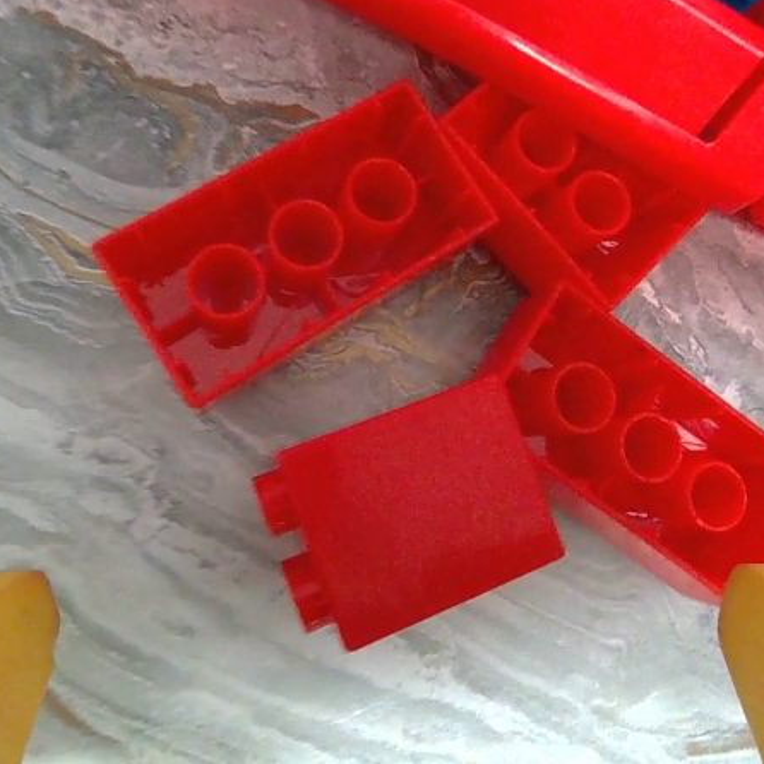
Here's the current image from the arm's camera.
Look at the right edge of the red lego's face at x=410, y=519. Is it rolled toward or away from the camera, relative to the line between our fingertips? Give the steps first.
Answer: Normal (right, down, forward): (0.19, -0.09, -0.98)
Line between the fingertips: (1.00, 0.00, 0.00)
Result: away from the camera
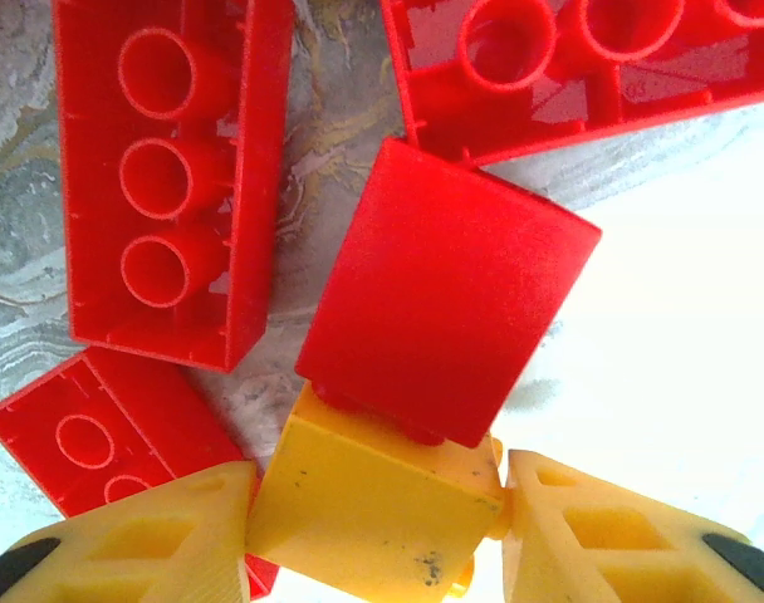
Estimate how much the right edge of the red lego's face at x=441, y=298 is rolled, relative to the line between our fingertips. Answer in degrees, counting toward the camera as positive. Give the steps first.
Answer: Normal (right, down, forward): (-0.12, 0.33, -0.94)
Line between the fingertips: (1.00, 0.00, 0.01)
Result: 7
